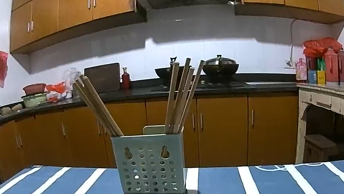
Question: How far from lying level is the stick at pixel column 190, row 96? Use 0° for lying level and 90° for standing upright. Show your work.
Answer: Ends: upper column 203, row 60; lower column 178, row 133
Axis, lower to upper (right, down, forward): [0.29, -0.94, -0.16]
Up: [-0.07, -0.99, -0.08]
Result: 68 degrees

